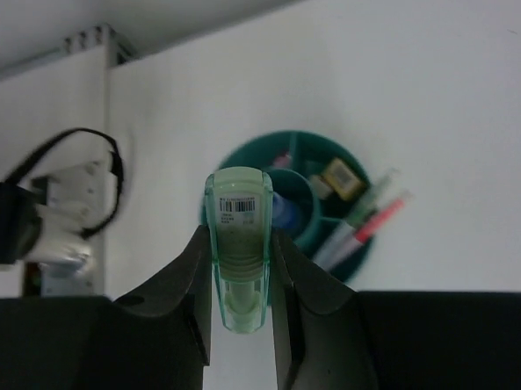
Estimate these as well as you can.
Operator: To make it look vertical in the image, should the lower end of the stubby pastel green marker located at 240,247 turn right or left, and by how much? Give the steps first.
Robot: Ends: lower 243,333; upper 237,167
Result: Turn it left by 2°.
